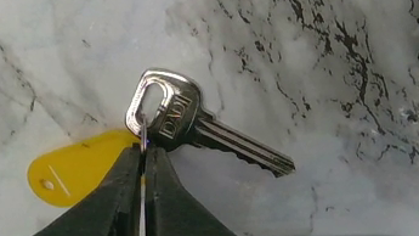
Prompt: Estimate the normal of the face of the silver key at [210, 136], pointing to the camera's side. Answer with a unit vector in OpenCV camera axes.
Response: x=-0.15, y=0.35, z=-0.93

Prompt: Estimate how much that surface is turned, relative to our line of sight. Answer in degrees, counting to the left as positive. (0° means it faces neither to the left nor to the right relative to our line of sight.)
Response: 9

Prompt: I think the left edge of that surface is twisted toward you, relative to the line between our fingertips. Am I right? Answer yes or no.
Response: No.

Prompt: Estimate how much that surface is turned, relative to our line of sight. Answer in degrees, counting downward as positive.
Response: 23

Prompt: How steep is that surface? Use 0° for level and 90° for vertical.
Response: 4°.

